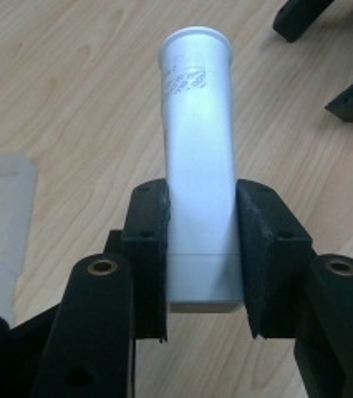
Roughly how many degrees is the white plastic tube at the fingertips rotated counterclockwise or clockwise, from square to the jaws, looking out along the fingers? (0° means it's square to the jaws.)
1 degree counterclockwise

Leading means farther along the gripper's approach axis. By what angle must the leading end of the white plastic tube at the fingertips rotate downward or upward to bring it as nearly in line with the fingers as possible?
Turn it 53 degrees downward

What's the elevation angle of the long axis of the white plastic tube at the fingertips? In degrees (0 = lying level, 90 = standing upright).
11 degrees

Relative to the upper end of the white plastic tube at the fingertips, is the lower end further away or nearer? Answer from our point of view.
Nearer

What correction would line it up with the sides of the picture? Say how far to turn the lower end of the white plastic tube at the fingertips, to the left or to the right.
Turn it 3 degrees to the left

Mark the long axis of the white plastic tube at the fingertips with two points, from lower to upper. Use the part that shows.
(208,311) and (194,27)

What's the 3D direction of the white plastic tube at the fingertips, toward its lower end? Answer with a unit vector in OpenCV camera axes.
(0.02, 0.94, -0.33)

